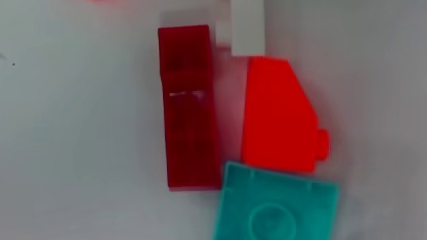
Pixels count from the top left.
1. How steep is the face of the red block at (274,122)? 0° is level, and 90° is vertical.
4 deg
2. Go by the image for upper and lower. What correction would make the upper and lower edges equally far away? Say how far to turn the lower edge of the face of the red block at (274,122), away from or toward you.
turn it toward me by 3 deg
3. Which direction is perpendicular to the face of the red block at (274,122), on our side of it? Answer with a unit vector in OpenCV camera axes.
[-0.01, 0.04, -1.00]
